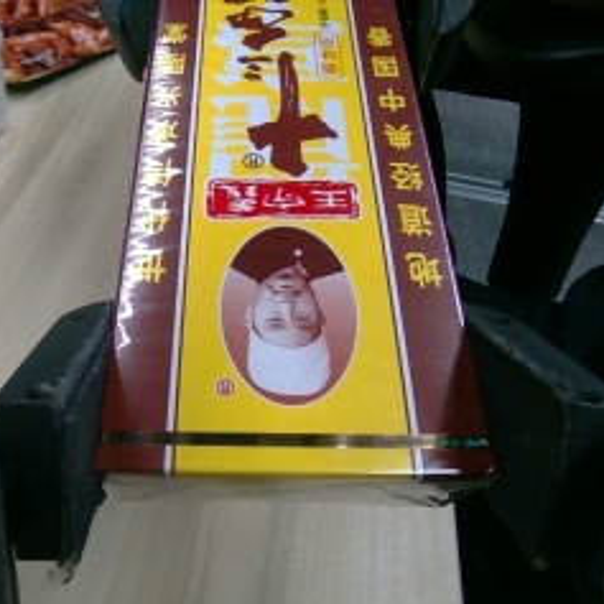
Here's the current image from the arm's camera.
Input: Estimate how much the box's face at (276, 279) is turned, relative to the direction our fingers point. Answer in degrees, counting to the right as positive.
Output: -1
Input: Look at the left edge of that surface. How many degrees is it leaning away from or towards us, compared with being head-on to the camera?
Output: Towards by 4 degrees.
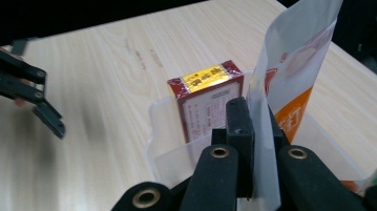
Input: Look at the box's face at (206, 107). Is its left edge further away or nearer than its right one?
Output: Nearer.
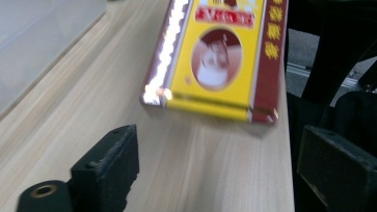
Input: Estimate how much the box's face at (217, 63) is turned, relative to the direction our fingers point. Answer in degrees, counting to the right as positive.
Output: -3
